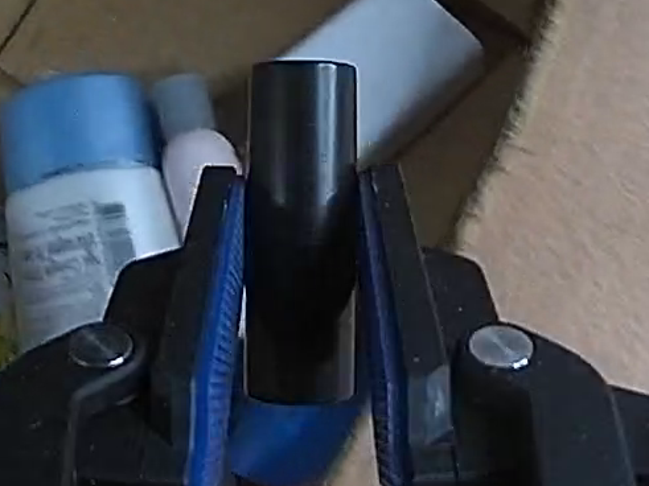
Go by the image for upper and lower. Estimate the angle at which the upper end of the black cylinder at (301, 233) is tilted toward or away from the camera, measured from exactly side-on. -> toward by 7°
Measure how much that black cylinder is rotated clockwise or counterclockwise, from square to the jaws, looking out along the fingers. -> clockwise by 2°
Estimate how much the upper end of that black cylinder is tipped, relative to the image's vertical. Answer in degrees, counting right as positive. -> 2
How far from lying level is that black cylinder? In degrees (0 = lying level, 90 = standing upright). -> 19°
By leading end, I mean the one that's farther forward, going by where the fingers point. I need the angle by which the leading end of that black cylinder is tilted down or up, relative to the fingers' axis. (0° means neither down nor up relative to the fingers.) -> up by 64°
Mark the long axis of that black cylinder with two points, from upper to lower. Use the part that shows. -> (307, 61) and (295, 404)
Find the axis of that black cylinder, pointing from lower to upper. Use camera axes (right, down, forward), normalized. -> [0.03, -0.99, -0.13]
